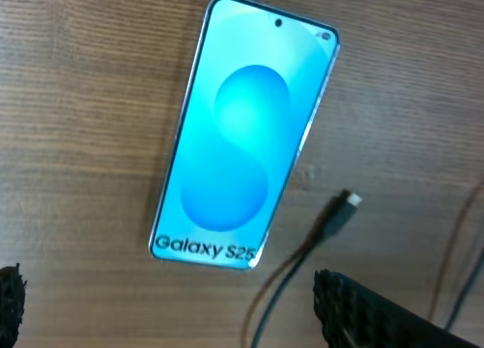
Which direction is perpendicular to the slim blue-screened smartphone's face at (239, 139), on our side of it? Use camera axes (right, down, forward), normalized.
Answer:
x=0.31, y=0.35, z=-0.88
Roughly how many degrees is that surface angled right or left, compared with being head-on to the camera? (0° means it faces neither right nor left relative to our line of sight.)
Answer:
18° right
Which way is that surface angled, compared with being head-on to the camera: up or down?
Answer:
down
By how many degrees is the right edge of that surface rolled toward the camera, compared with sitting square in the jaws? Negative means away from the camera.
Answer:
-7
